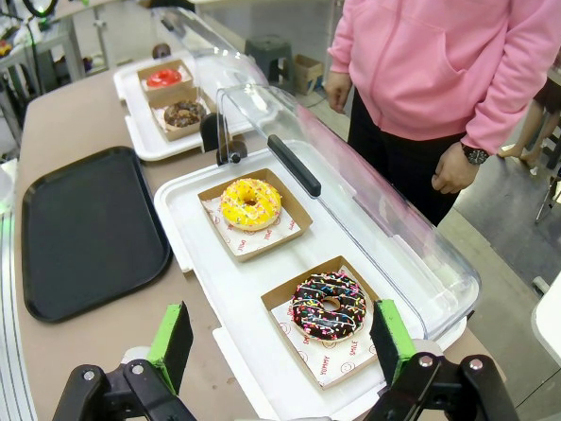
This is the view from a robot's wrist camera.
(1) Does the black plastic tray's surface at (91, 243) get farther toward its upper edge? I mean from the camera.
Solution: Yes.
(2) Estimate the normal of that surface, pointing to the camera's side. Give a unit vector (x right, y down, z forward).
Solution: [0.00, -0.66, -0.75]
